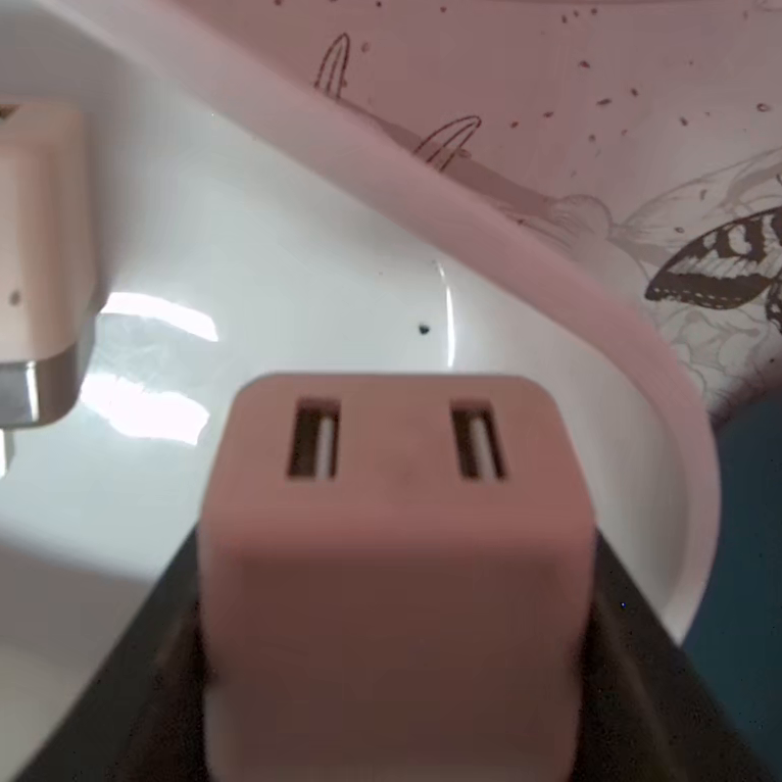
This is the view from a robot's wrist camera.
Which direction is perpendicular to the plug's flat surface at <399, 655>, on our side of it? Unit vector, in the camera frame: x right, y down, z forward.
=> (0.04, 0.51, -0.86)
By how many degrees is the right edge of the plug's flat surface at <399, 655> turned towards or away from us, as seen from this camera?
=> Away by 4 degrees
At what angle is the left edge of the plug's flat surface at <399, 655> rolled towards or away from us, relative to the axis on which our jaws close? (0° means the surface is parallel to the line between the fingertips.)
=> Towards by 3 degrees
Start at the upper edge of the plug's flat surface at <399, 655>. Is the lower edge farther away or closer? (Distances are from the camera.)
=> Farther away
